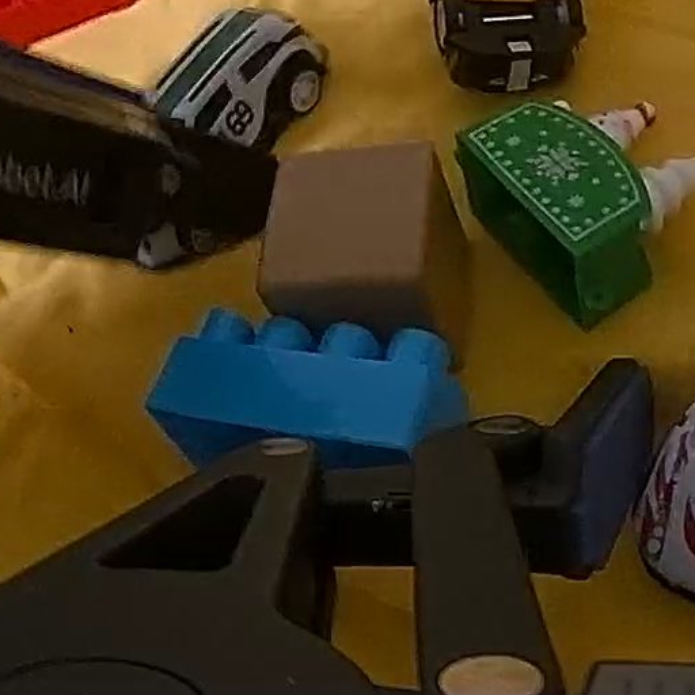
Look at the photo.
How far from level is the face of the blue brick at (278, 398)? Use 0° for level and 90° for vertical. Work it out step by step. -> Normal (right, down, forward): (-0.35, -0.53, -0.77)
Up: (-0.41, -0.41, -0.82)
Result: 8 degrees
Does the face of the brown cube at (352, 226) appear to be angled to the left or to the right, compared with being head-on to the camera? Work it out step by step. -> Normal (right, down, forward): (-0.34, -0.48, -0.81)
Result: Left
